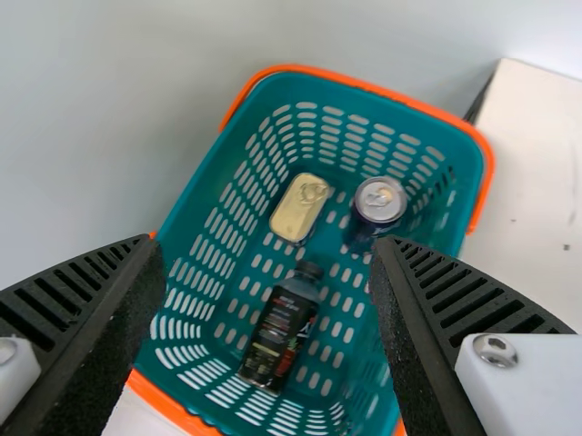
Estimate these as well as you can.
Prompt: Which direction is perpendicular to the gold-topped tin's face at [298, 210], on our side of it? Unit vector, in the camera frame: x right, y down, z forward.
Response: x=-0.03, y=-0.33, z=-0.94

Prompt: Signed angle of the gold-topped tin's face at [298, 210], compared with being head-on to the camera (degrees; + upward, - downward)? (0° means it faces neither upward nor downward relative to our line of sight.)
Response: 20

